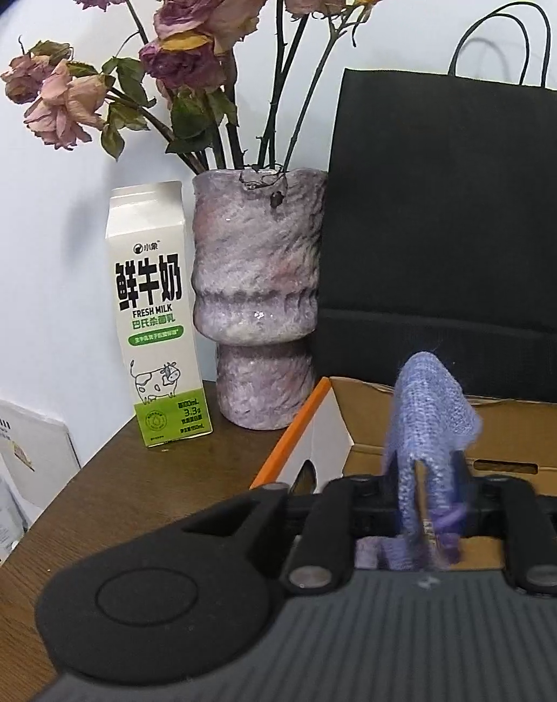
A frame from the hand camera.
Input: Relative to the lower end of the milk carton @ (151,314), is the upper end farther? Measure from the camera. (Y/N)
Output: N
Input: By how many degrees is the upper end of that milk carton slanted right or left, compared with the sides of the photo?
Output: 7° left
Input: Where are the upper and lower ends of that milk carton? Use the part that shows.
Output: (143,184) and (177,442)
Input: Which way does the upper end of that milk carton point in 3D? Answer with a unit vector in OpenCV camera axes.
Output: (-0.08, -0.94, -0.34)
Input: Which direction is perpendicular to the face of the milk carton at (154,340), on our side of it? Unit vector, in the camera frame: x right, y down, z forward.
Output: (0.29, 0.33, -0.90)
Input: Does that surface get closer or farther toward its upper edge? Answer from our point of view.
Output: Closer
